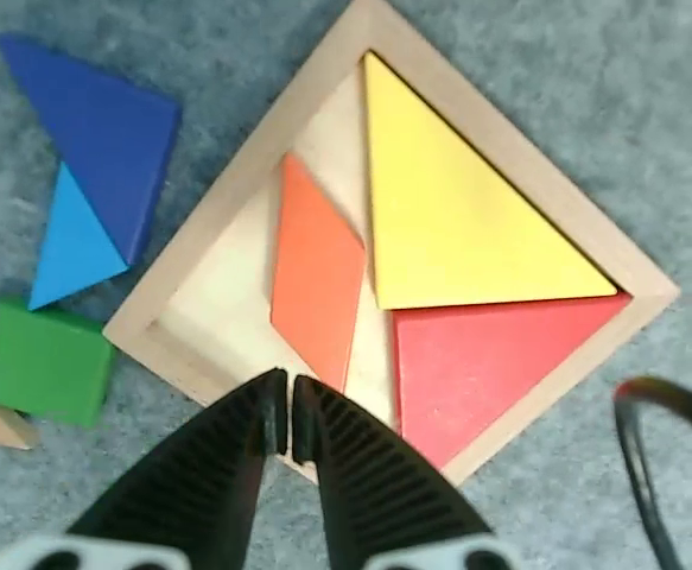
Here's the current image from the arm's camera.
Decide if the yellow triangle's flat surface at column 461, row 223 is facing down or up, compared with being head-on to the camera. Down.
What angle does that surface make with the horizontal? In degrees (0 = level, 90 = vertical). 1°.
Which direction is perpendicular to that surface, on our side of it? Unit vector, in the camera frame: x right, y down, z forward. [0.02, 0.33, -0.94]
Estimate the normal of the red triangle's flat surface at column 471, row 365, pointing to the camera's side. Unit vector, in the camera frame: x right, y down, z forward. [0.03, 0.37, -0.93]
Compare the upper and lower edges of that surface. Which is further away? Lower.
